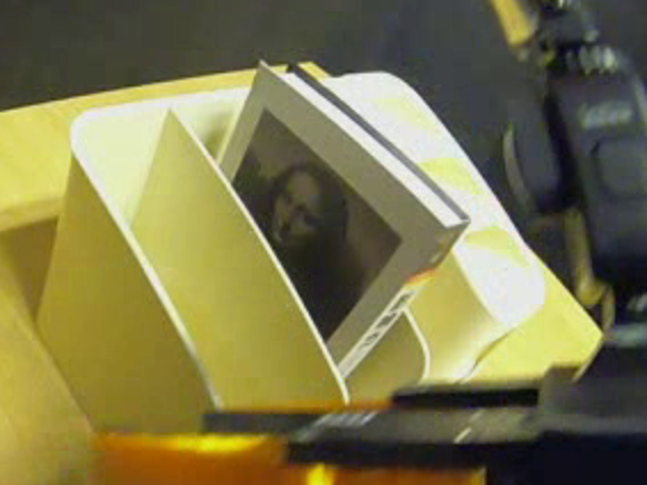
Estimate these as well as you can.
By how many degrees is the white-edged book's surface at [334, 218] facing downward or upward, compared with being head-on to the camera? 11° down.
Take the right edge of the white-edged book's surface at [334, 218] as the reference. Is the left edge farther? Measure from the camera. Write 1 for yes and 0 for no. 1
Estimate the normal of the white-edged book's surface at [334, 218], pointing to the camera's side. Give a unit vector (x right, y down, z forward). x=-0.64, y=0.17, z=-0.75
